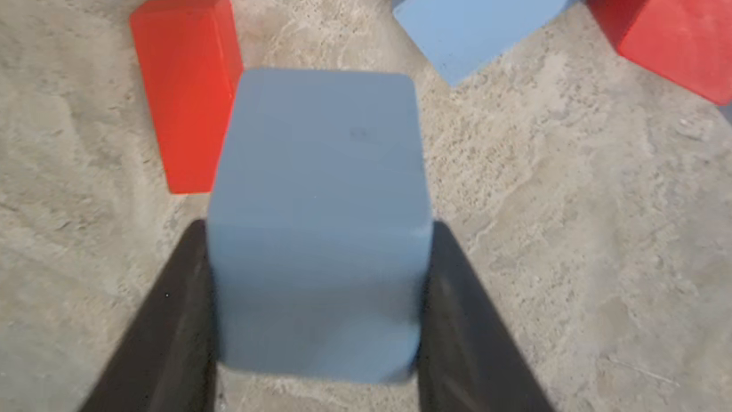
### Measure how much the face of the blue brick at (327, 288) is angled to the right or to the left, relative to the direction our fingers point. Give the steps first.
Normal (right, down, forward): (-0.05, 0.70, -0.71)
Fingers: (-0.05, -0.79, 0.61)
Result: 6 degrees left

